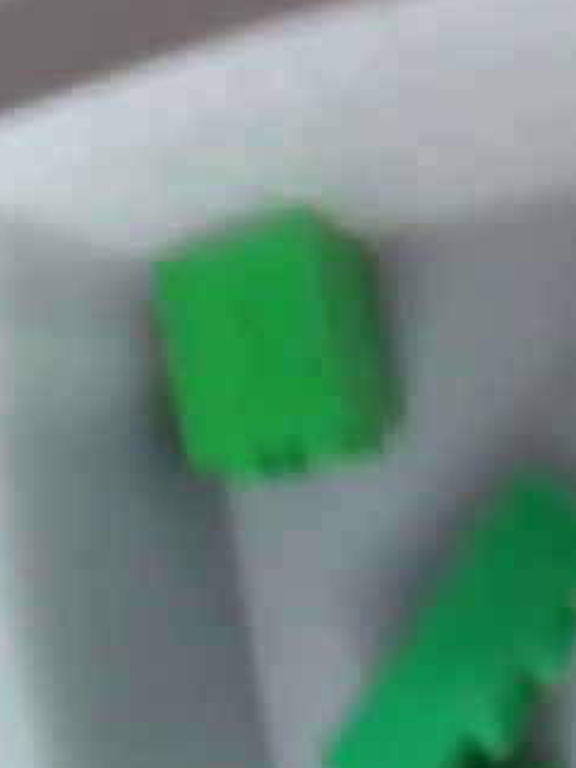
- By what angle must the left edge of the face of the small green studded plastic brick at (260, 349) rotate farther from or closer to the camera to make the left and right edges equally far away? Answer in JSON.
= {"turn": "closer", "degrees": 22}
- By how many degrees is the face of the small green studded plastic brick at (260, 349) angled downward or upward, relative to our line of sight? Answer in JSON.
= {"direction": "up", "degrees": 2}
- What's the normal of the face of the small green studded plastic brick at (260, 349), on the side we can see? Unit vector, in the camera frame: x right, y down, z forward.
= [-0.35, 0.00, -0.93]
